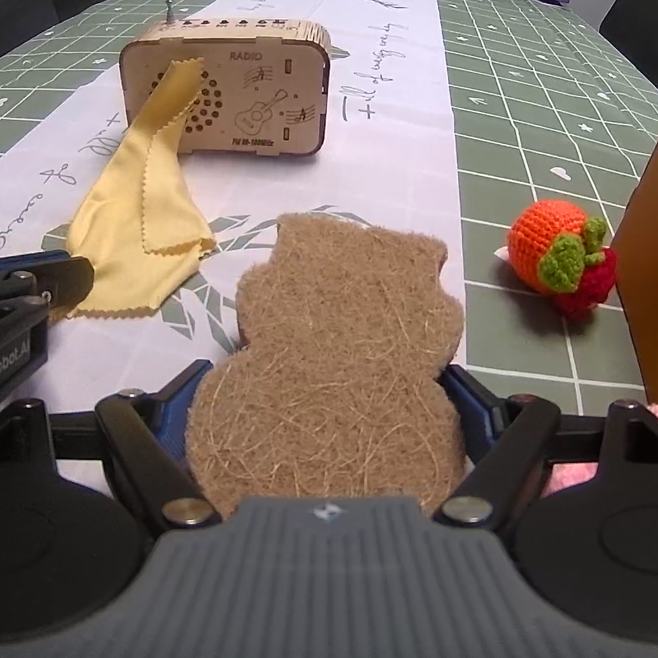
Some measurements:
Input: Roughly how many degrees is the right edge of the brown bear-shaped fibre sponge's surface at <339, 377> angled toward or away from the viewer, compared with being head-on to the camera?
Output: away by 6°
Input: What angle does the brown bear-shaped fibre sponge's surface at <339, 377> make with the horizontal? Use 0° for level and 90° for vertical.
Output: 1°
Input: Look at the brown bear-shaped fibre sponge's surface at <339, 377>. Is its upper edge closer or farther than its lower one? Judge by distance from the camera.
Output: farther
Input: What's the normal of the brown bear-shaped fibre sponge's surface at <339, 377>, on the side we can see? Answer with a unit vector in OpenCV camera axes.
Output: [0.07, -0.61, -0.79]
